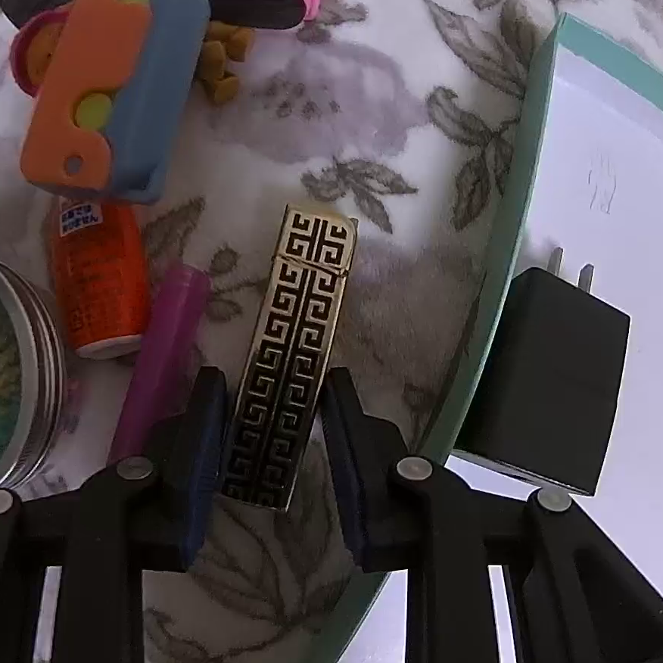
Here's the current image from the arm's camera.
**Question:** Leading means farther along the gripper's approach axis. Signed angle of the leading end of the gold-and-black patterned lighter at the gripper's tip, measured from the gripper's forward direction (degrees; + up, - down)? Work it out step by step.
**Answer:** Ends: upper (x=324, y=206); lower (x=251, y=505)
Axis, lower to upper (right, down, forward): [0.22, -0.97, 0.12]
Fingers: [-0.13, -0.40, 0.91]
Result: 61

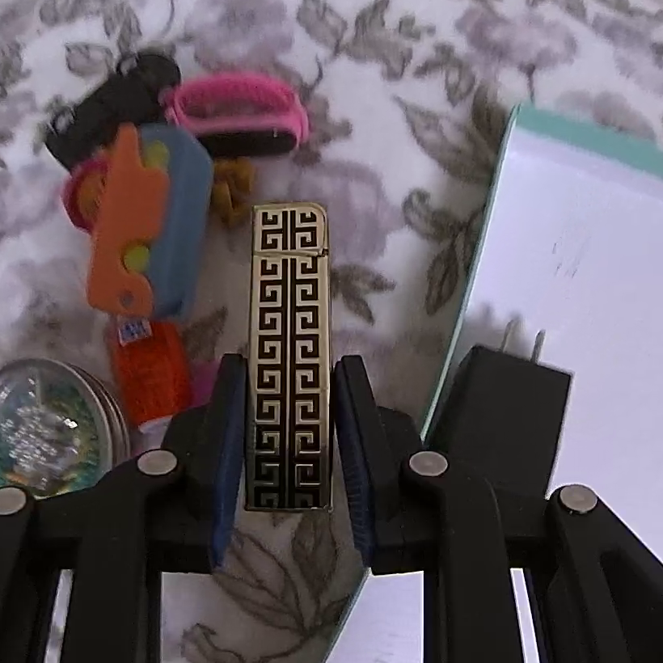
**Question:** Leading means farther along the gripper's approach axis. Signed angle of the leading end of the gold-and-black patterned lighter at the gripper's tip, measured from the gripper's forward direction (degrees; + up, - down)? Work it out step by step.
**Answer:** Ends: upper (x=289, y=203); lower (x=288, y=510)
Axis, lower to upper (right, down, forward): [-0.03, -0.94, 0.33]
Fingers: [-0.09, -0.43, 0.90]
Result: 45

